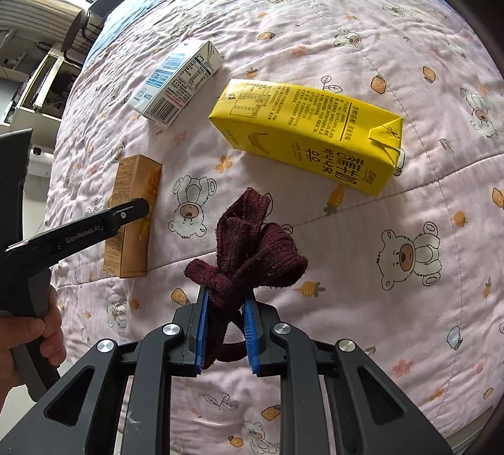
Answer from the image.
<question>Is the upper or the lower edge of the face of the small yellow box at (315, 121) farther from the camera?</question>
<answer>Upper</answer>
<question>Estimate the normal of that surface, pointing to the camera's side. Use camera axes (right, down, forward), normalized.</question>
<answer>x=-0.31, y=-0.13, z=-0.94</answer>
